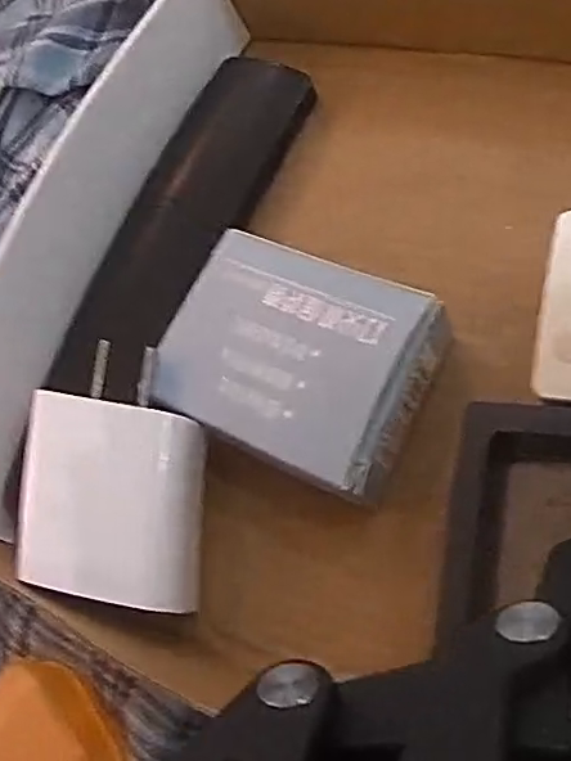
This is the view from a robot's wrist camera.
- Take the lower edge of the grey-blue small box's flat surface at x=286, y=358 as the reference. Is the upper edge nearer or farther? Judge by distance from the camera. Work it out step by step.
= Normal (right, down, forward): x=-0.43, y=-0.38, z=-0.82
Result: Farther
